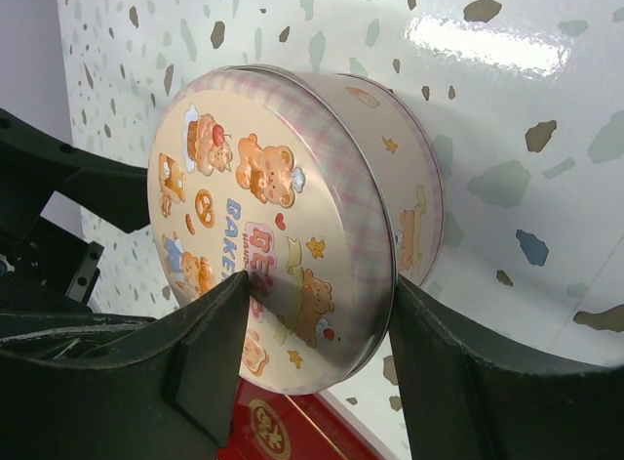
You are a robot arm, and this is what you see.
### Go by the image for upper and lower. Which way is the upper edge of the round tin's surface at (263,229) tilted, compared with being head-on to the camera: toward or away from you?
Toward.

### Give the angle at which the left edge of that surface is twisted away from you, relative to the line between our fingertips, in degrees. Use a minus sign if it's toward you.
38

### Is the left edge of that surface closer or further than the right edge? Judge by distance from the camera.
Further.

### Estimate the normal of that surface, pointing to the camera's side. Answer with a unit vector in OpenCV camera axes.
x=-0.63, y=0.26, z=-0.73

